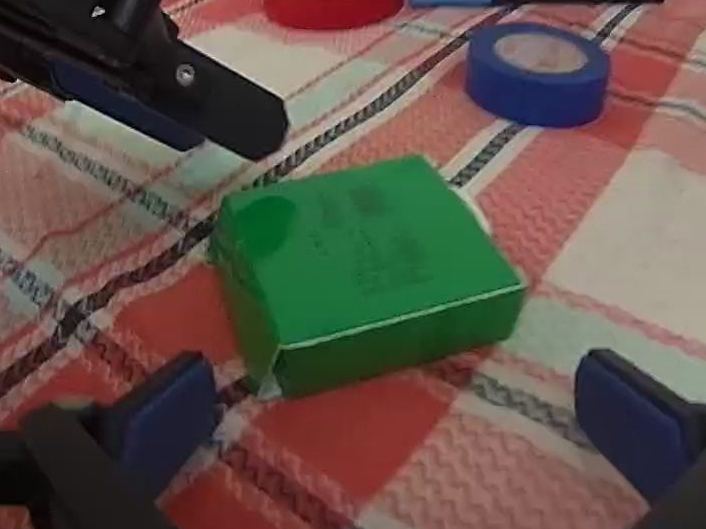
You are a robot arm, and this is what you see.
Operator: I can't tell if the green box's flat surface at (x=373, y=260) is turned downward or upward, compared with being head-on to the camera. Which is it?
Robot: upward
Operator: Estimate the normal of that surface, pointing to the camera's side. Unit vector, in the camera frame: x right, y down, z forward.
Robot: (-0.02, -0.75, -0.66)
